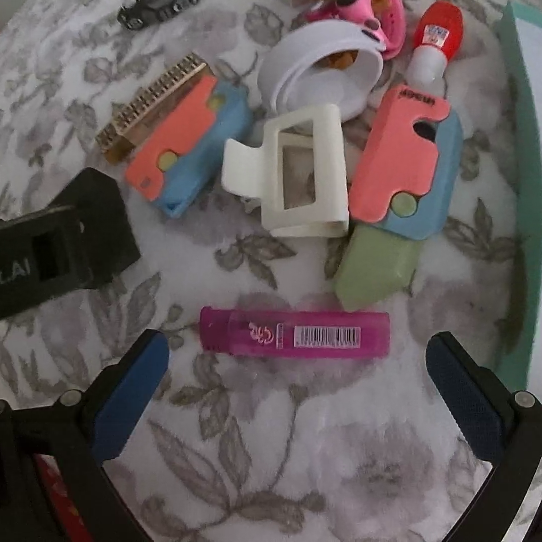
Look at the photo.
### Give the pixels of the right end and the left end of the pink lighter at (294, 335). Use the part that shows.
(390, 334) and (198, 330)

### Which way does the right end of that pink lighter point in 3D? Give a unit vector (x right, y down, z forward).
x=0.98, y=0.00, z=-0.22

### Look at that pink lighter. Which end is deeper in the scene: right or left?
left

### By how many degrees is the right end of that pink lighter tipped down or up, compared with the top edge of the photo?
down by 1°

